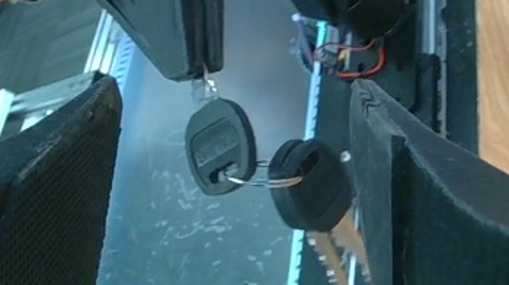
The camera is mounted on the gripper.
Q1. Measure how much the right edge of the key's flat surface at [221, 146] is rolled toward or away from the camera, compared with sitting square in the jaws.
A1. 43 degrees toward the camera

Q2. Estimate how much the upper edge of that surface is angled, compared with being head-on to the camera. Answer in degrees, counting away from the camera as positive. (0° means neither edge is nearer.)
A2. -3

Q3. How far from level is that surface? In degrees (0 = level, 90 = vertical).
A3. 21 degrees

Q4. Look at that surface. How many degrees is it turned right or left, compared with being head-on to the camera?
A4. 47 degrees left

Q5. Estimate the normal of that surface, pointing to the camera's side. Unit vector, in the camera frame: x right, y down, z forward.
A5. x=-0.69, y=0.03, z=-0.72

